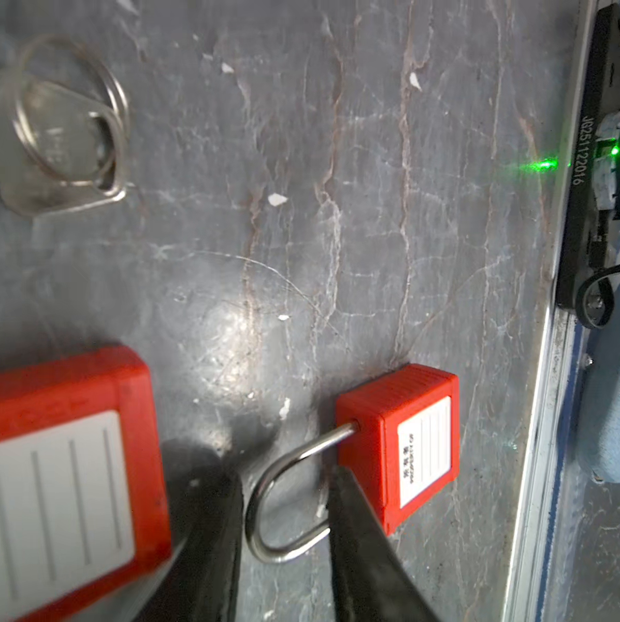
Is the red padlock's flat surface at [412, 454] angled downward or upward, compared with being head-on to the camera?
Down
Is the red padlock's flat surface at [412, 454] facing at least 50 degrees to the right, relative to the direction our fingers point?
Nope
